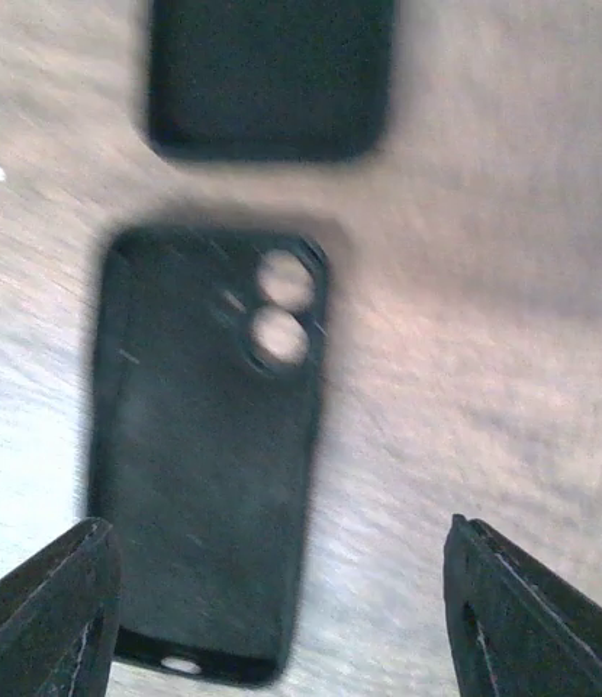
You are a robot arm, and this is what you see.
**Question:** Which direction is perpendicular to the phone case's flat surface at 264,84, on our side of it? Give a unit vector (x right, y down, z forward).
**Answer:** (-0.14, 0.08, -0.99)

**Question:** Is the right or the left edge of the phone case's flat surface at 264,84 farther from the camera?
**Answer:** The left edge.

